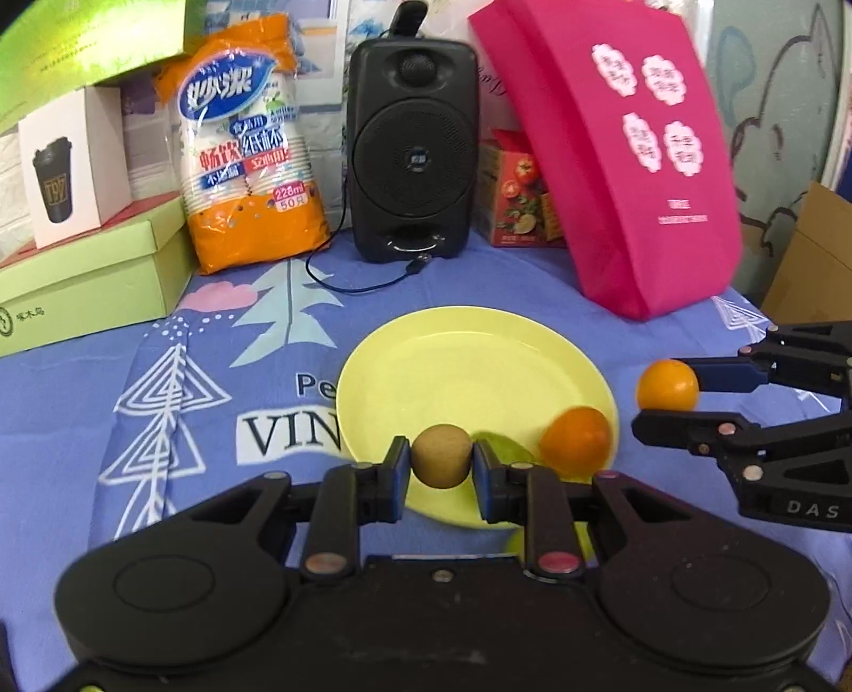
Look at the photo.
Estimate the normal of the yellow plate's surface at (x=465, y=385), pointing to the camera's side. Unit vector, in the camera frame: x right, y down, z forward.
(0.07, -0.75, -0.66)
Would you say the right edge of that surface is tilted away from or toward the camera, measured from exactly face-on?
Away
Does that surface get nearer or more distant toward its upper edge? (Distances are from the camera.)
More distant
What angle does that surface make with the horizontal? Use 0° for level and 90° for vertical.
1°
